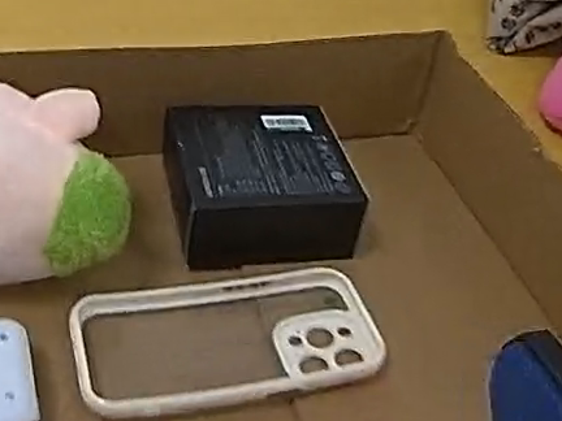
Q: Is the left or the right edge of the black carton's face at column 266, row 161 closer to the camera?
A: left
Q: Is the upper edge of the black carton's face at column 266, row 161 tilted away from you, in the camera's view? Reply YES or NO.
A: YES
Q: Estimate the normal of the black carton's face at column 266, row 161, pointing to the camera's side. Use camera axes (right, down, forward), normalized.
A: (0.16, -0.77, -0.62)
